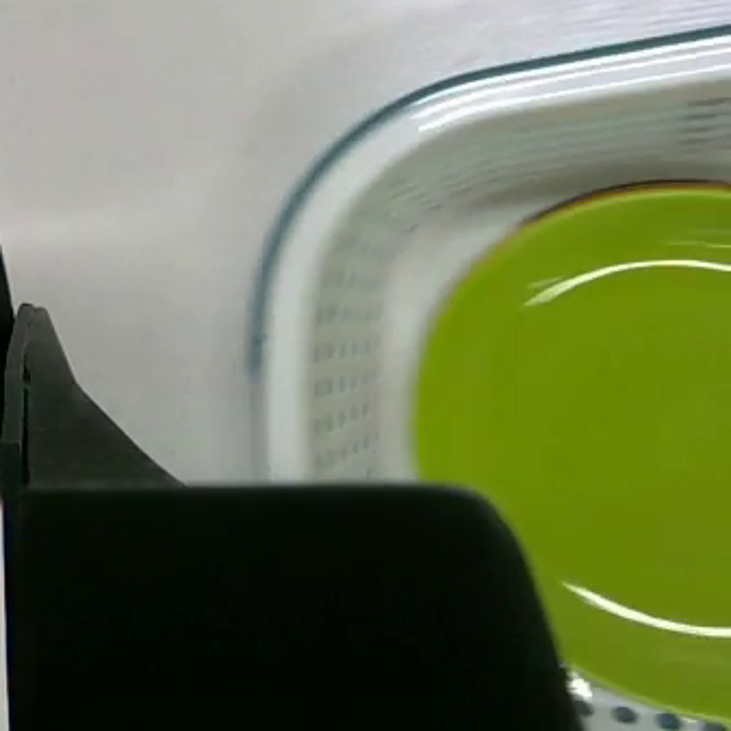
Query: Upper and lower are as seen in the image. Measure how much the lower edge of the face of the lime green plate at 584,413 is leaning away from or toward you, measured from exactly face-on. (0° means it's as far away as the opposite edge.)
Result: Away by 9°.
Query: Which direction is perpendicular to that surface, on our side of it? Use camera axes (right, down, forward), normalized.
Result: [-0.12, 0.11, -0.99]
